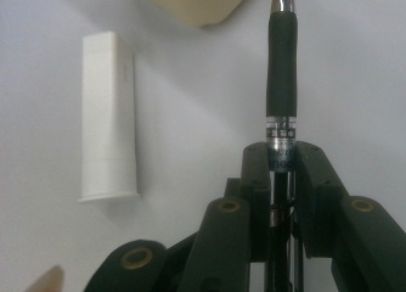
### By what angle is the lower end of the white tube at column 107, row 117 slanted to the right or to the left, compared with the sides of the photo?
0°

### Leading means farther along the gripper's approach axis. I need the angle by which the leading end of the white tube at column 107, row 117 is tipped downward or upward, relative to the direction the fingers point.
57° upward

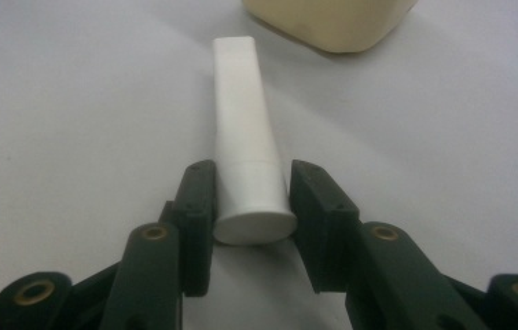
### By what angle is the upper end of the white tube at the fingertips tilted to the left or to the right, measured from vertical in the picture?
8° to the left

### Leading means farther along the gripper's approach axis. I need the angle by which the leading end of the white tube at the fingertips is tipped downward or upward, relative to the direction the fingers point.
38° upward

